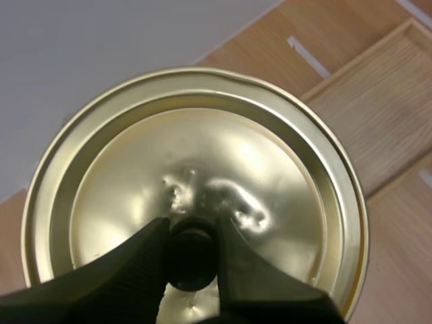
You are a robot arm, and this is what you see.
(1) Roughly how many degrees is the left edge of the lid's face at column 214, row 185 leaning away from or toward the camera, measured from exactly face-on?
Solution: Away by 2°
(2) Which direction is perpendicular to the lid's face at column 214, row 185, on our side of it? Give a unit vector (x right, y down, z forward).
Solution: [-0.02, 0.05, -1.00]
